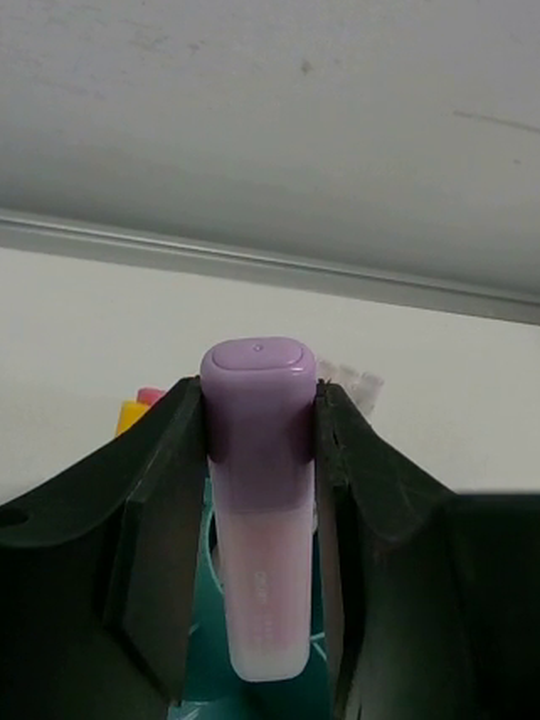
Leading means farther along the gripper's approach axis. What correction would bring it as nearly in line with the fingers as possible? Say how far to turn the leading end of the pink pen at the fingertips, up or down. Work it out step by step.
Ends: upper (251, 338); lower (270, 680)
Axis, lower to upper (right, down, forward): [-0.03, -0.83, -0.56]
Fingers: [0.01, -0.81, 0.59]
Result: turn it 70° down
